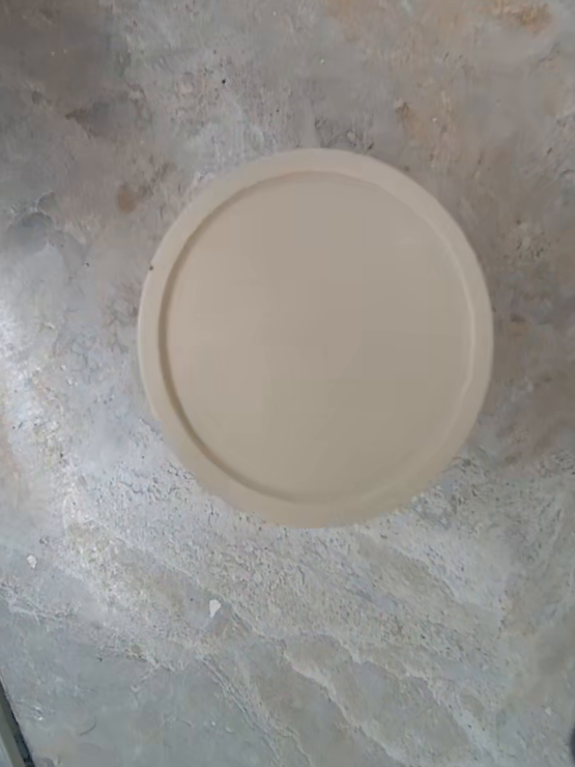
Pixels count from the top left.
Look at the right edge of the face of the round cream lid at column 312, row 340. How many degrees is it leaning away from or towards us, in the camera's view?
Away by 3 deg.
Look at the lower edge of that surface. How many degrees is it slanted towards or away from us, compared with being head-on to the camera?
0 deg.
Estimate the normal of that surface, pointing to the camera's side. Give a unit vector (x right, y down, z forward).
x=0.01, y=0.06, z=-1.00
